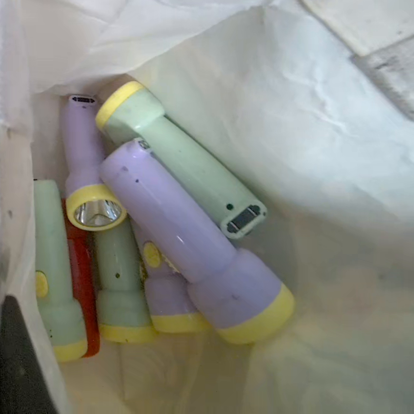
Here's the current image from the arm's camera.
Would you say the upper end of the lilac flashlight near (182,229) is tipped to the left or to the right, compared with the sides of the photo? to the left
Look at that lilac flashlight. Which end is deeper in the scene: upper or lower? the lower end
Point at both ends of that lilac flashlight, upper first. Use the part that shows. (116,150) and (271,335)
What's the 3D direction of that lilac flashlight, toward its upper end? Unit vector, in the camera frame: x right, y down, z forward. (-0.61, -0.78, -0.14)
